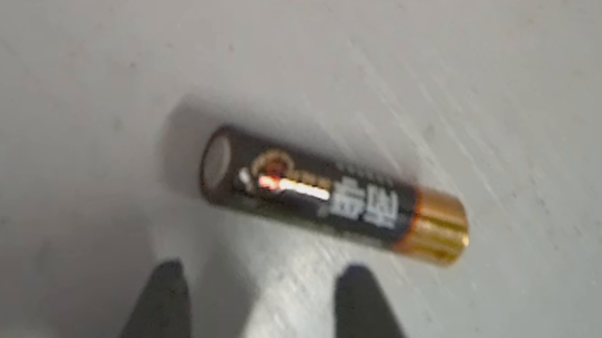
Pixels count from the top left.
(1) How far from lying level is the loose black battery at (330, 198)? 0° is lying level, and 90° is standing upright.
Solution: 1 degree
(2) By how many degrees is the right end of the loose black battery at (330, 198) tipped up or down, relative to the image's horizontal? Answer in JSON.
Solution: {"direction": "down", "degrees": 16}
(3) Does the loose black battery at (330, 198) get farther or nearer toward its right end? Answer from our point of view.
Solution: farther
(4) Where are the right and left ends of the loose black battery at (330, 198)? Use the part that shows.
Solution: (468, 238) and (200, 160)
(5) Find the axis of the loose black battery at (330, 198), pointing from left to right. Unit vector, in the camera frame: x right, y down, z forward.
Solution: [0.81, 0.20, 0.56]
